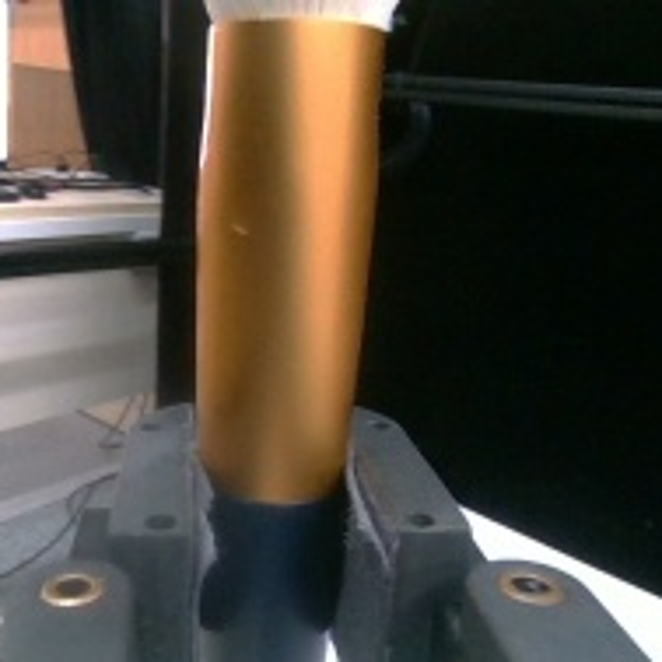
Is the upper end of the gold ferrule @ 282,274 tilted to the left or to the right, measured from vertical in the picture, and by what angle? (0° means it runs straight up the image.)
Right by 5°.
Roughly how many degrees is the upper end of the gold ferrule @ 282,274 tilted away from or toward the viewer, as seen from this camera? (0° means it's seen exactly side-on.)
Toward by 6°.
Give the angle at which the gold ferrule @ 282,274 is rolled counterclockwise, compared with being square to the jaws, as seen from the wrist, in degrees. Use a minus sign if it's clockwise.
-3
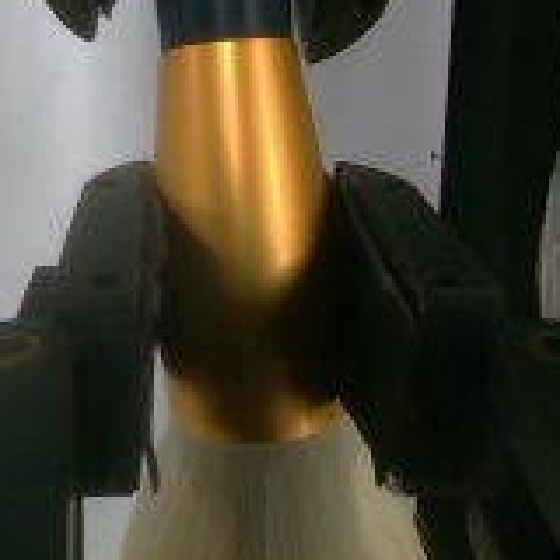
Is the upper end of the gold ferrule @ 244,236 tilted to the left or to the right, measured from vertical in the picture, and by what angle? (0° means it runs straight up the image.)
Left by 3°.
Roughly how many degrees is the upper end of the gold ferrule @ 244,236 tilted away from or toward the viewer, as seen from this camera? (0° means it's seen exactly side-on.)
Toward by 2°.
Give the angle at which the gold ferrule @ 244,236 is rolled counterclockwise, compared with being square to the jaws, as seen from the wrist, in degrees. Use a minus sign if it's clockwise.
3
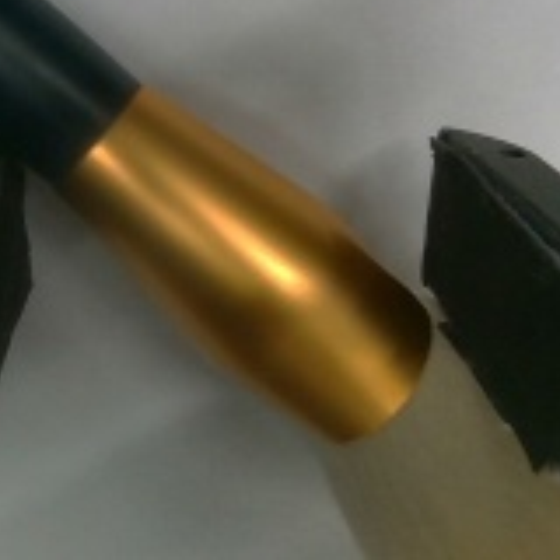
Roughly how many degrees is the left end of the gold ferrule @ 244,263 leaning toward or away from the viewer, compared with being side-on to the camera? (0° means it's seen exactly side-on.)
Toward by 10°.
